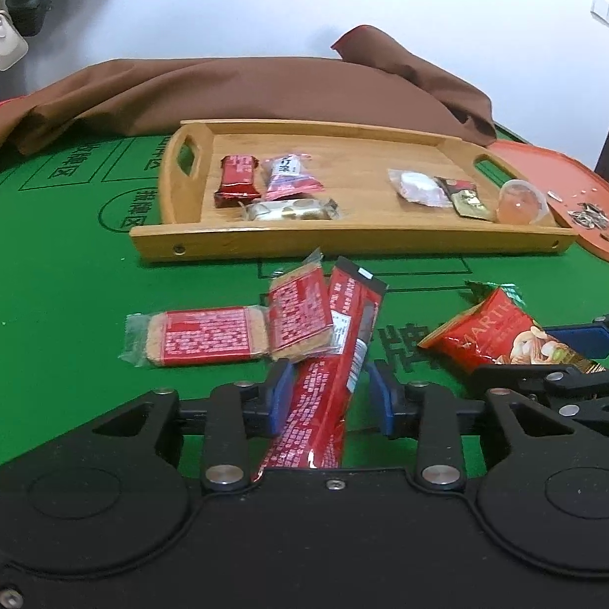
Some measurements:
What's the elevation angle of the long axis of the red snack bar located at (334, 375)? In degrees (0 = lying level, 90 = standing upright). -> 3 deg
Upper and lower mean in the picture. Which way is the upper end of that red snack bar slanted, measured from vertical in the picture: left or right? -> right
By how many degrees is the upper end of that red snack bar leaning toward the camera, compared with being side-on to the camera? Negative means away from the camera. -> -43
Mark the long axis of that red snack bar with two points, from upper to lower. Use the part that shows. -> (368, 265) and (298, 483)
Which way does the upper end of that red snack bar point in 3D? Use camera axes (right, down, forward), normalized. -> (0.30, -0.62, 0.73)
